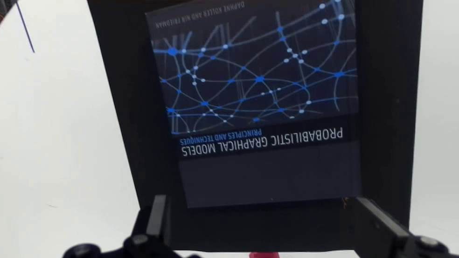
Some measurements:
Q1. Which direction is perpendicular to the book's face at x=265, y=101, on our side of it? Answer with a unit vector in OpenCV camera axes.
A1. (-0.14, 0.18, -0.97)

